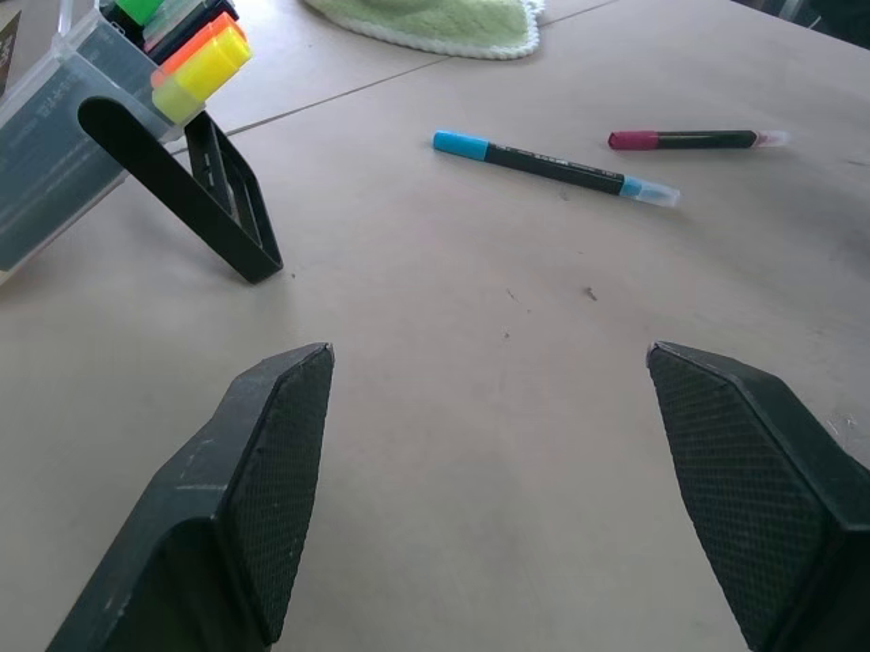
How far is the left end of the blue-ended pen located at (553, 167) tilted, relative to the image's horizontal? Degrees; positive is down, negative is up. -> -14
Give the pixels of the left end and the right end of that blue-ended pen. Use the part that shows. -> (433, 138) and (678, 199)
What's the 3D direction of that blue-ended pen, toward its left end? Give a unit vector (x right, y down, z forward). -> [-0.97, -0.26, 0.05]
